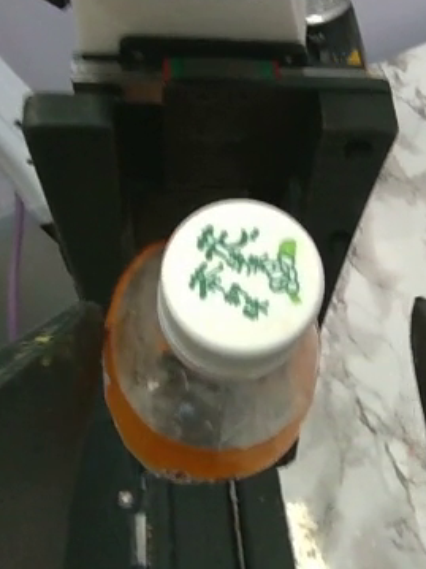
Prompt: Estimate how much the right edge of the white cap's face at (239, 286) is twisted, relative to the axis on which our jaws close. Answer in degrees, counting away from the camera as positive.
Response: 5

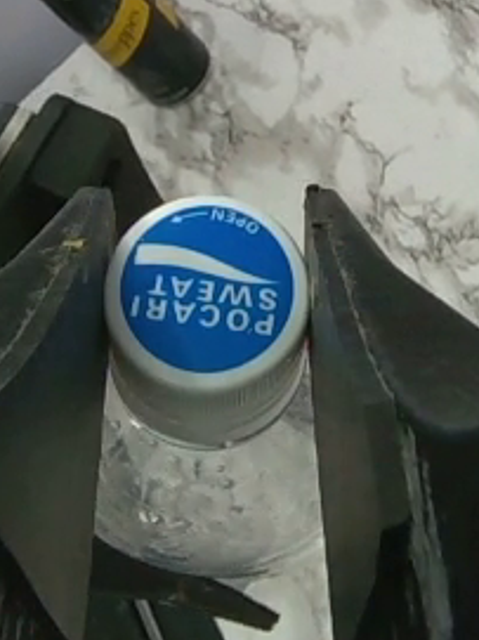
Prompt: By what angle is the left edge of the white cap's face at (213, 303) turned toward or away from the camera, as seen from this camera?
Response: 3° toward

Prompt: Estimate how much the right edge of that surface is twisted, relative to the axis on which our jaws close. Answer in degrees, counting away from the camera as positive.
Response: 5

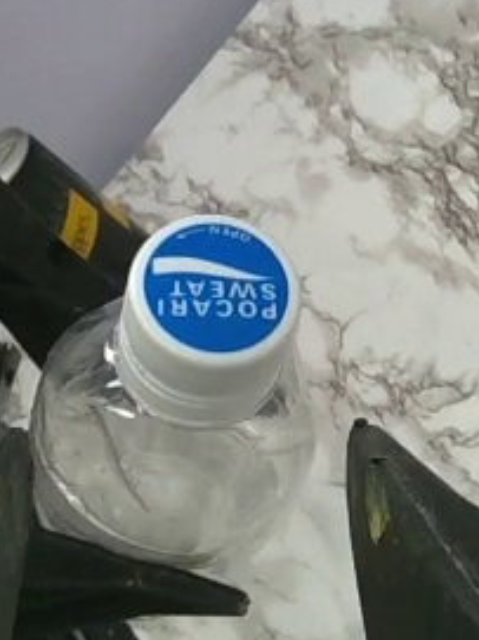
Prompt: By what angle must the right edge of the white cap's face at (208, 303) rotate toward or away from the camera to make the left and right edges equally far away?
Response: Turn it 9° toward the camera

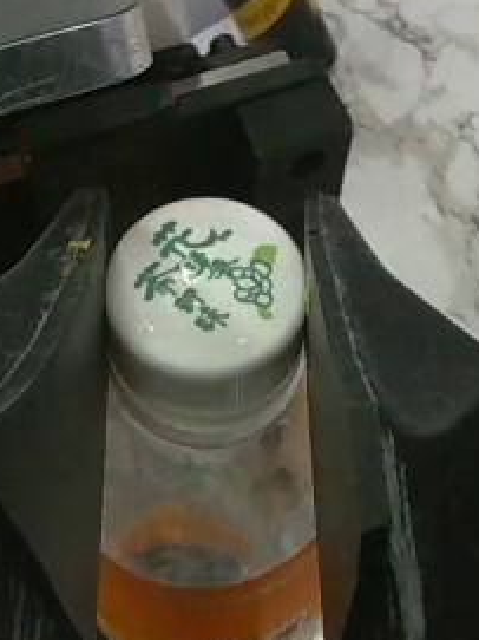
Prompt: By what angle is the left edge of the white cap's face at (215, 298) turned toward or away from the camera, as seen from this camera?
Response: 0°

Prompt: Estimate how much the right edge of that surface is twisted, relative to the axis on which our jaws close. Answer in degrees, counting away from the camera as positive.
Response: 3

